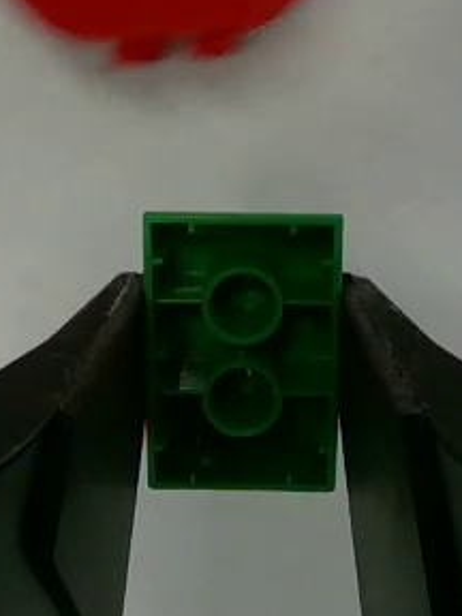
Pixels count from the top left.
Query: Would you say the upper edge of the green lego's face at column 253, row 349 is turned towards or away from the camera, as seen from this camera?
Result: towards
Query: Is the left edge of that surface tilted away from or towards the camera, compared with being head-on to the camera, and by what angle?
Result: towards by 5°
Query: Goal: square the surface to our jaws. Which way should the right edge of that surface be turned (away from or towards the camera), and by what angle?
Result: turn it towards the camera by 5°
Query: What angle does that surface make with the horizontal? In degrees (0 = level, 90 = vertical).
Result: 8°
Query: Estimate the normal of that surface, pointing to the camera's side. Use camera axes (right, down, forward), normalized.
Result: x=0.05, y=0.17, z=-0.98
